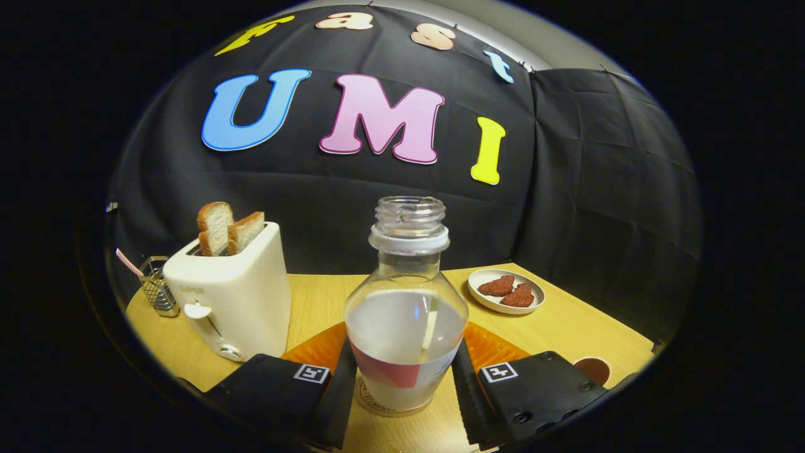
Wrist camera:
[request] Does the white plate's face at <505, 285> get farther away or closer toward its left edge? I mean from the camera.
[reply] Closer.
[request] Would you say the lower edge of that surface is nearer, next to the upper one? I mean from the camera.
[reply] Yes.
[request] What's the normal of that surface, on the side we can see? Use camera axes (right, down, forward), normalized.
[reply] [0.09, -0.95, -0.29]
